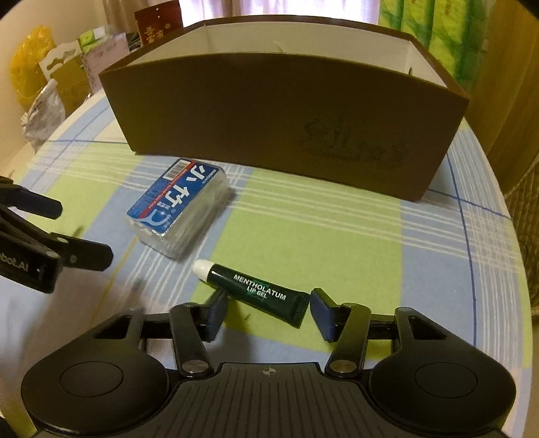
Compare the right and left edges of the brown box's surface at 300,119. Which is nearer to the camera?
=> Right.
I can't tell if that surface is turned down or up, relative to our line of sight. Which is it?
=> Down.
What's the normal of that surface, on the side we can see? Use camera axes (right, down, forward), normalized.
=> x=-0.29, y=0.79, z=-0.55
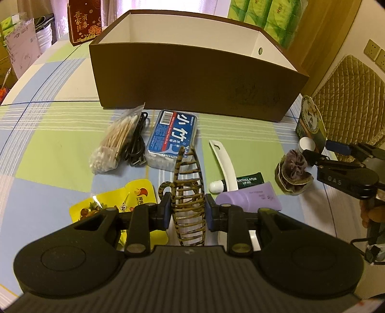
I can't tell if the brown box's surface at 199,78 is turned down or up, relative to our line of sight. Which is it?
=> Down.
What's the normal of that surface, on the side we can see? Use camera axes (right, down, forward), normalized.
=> x=0.04, y=0.85, z=-0.52
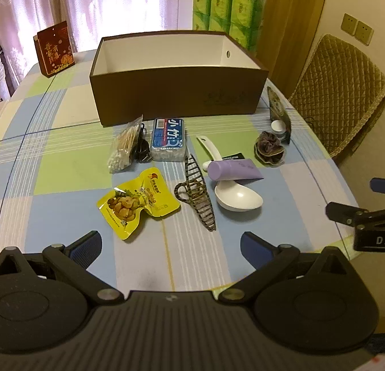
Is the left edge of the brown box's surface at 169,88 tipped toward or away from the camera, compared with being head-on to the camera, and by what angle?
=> 11 degrees toward.
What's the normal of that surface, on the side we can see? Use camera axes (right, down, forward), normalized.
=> x=0.22, y=0.84, z=-0.50
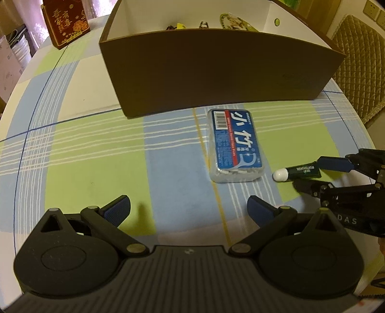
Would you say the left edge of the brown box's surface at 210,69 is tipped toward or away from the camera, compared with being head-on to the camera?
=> Toward.
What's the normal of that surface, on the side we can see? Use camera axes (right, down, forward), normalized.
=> x=0.20, y=0.90, z=-0.39
